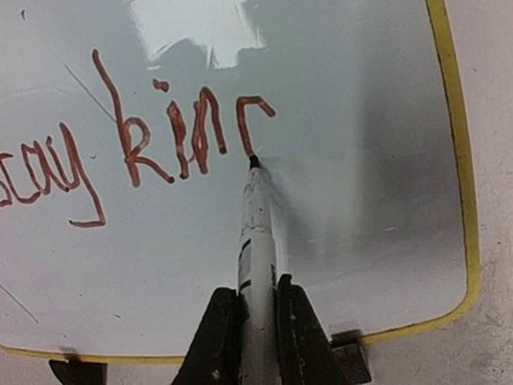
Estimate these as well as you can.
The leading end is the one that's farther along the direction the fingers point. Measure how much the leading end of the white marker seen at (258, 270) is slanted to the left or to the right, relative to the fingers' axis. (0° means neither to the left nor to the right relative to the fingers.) 0 degrees
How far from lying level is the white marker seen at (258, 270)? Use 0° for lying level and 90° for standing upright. 33 degrees
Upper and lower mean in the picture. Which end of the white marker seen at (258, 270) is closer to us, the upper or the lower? Lower
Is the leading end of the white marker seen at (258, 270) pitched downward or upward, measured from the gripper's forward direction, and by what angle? 10 degrees down
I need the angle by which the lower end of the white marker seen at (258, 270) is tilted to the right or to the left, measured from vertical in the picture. 1 degree right
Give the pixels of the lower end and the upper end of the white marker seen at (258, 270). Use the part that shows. (260, 384) and (256, 156)
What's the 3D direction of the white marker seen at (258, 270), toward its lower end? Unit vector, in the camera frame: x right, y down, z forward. (0.01, 0.49, -0.87)
